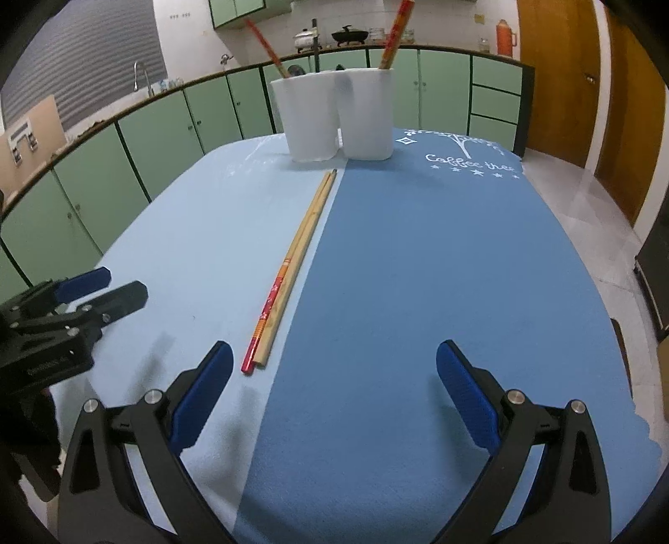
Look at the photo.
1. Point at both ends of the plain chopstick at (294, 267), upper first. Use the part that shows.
(335, 170) and (258, 365)
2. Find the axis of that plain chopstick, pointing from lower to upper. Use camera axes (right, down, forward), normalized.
[0.18, -0.73, 0.66]
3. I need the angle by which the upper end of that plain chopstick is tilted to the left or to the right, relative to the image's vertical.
Right by 22 degrees.
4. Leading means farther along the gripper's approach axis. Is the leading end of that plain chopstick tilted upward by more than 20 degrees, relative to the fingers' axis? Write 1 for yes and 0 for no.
1
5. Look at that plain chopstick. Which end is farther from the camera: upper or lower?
Upper.
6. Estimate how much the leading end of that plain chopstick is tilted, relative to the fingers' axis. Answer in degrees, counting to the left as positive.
-12
